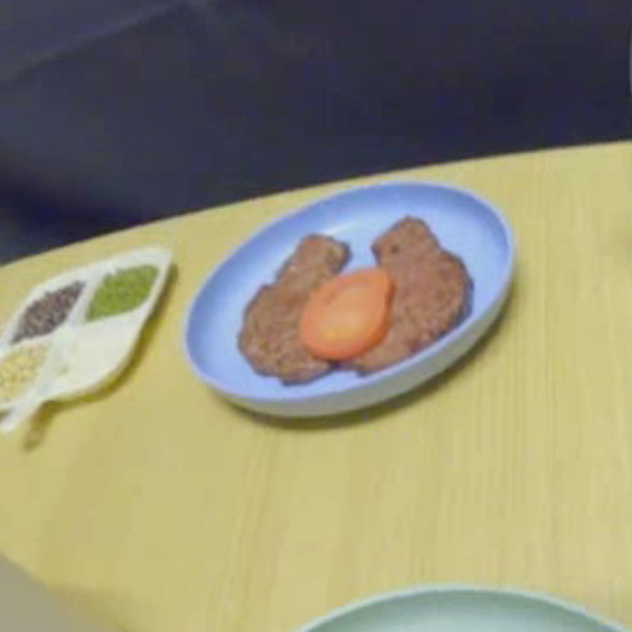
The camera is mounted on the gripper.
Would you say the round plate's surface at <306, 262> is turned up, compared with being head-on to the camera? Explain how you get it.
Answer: Normal (right, down, forward): (-0.35, -0.71, -0.61)
Result: yes
